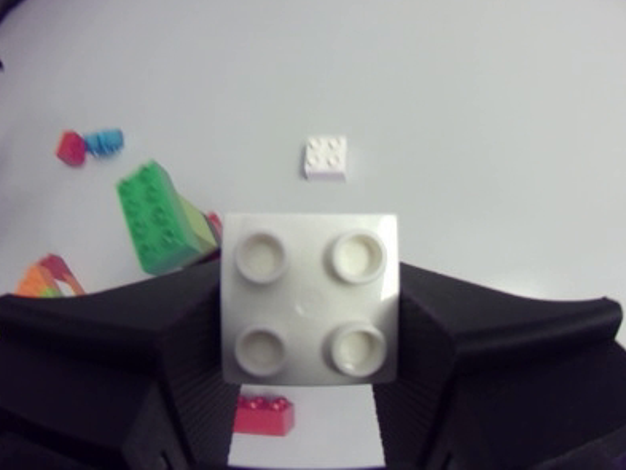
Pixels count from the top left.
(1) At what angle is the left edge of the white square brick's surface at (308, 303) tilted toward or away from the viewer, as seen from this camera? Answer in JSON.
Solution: {"direction": "toward", "degrees": 1}
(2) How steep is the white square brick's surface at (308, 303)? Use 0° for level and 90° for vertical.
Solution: 20 degrees
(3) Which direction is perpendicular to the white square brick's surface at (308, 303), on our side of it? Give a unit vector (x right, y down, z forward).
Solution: (0.03, 0.00, -1.00)
